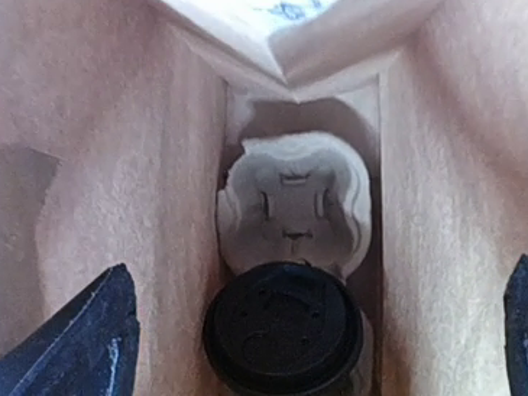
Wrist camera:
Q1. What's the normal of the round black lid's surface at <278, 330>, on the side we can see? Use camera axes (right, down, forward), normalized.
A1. (-0.20, -0.53, -0.82)

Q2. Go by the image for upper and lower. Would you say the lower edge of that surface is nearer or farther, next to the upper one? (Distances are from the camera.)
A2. nearer

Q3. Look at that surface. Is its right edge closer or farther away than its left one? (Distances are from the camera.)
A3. closer

